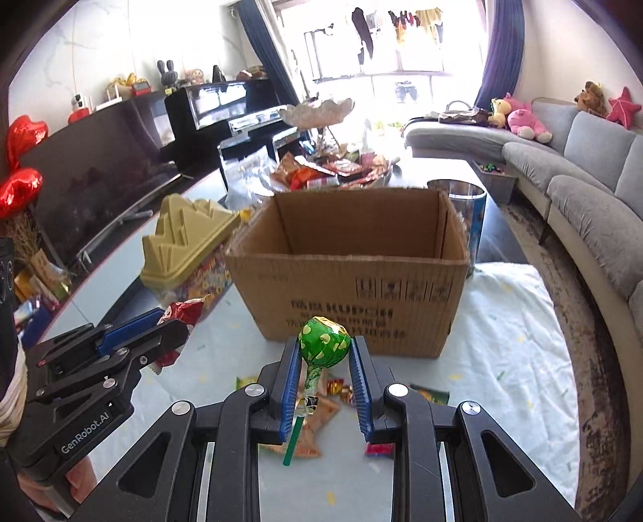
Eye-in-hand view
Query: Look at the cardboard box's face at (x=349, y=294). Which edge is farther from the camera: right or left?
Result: Left
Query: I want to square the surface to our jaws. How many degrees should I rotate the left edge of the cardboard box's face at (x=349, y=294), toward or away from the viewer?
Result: Turn it 15° toward the viewer
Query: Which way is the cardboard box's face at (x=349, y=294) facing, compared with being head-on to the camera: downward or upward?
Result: Down
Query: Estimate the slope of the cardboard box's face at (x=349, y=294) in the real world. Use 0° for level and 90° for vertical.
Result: 88°
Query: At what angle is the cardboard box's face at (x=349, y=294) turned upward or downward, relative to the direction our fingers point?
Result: 30° down
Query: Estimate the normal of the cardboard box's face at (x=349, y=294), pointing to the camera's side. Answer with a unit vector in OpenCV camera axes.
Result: [-0.26, 0.64, -0.72]
